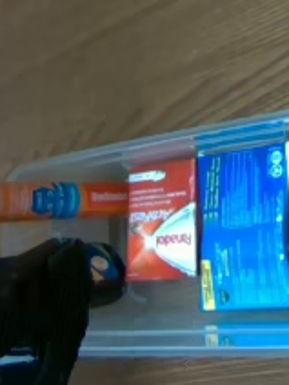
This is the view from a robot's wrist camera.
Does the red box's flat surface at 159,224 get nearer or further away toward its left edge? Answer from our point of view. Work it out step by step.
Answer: Normal (right, down, forward): [-0.72, -0.02, -0.70]
Result: Further away.
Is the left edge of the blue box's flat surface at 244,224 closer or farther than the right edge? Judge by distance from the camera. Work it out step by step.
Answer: Normal (right, down, forward): [-0.76, -0.03, -0.65]
Result: Farther.
